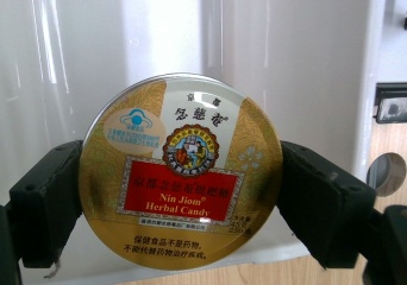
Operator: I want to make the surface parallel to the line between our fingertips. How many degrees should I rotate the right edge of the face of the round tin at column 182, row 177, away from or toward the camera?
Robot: turn it 5° toward the camera
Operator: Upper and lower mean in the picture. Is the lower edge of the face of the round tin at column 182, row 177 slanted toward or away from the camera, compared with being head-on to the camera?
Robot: away
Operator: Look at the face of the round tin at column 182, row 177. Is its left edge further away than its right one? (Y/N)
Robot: N
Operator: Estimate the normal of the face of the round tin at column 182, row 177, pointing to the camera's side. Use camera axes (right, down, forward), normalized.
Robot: x=0.26, y=0.26, z=-0.93
